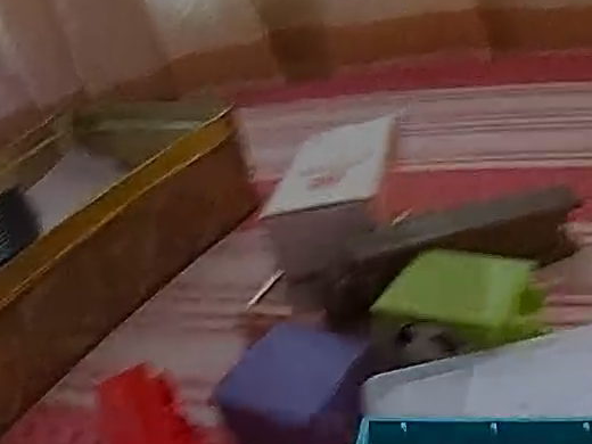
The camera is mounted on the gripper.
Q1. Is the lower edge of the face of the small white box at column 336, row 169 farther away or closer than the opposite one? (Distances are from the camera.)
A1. Closer.

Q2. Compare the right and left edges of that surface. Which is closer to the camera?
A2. Right.

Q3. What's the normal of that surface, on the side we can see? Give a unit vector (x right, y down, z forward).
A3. x=-0.30, y=-0.85, z=-0.43

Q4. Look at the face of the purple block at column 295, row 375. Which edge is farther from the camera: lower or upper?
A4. Upper.

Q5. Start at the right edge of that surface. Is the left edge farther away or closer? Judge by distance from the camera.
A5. Farther away.

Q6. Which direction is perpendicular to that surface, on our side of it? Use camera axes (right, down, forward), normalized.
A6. x=-0.28, y=-0.85, z=-0.45

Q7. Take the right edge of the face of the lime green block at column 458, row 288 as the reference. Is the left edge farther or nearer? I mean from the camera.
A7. Farther.

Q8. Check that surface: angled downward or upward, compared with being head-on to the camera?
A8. Up.

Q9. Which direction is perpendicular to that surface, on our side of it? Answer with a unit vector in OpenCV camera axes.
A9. x=-0.27, y=-0.83, z=-0.48

